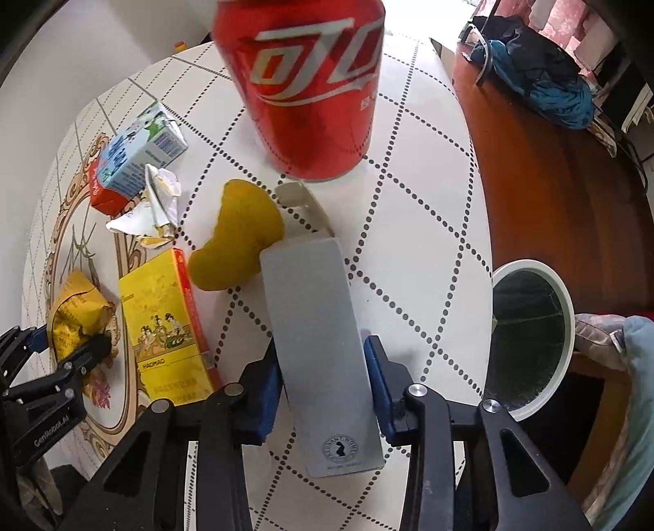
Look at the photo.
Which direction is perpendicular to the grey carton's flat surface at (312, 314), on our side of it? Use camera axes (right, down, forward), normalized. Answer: (-0.05, -0.14, -0.99)
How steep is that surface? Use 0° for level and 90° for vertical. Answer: 2 deg
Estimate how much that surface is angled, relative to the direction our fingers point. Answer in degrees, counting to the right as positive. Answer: -3
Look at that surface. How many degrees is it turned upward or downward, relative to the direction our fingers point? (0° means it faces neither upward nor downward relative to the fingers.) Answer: up by 21 deg
